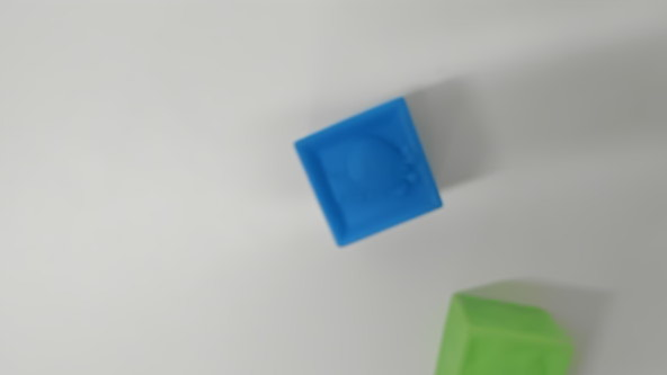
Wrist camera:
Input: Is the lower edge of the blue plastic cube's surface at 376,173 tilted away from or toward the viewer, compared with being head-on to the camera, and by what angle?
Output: Away from the viewer by 5°
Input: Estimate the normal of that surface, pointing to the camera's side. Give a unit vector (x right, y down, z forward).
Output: [-0.08, 0.11, -0.99]
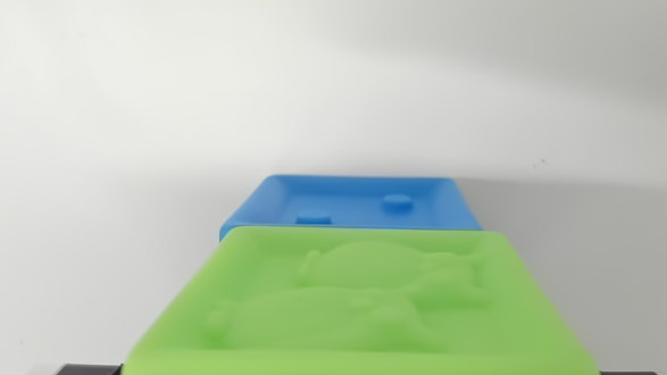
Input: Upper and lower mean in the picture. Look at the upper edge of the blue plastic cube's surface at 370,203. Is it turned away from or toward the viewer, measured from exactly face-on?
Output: Away from the viewer
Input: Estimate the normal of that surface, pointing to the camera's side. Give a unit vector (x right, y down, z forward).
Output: [-0.01, -0.97, -0.26]
